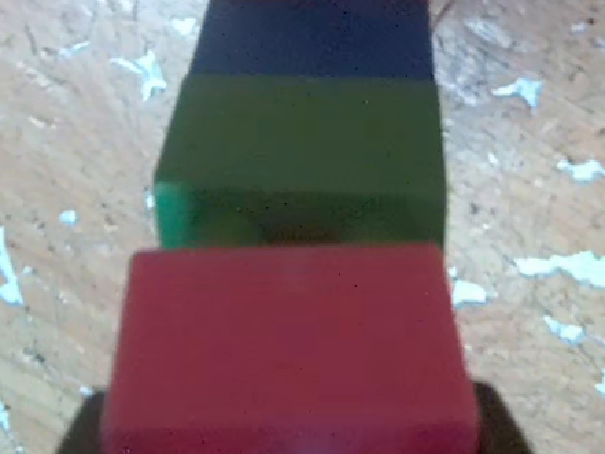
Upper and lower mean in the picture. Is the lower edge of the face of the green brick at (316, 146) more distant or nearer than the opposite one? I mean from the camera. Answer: Nearer.
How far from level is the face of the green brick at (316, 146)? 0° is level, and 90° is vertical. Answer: 87 degrees.
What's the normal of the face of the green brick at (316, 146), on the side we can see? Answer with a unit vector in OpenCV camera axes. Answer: [0.00, -0.70, -0.71]
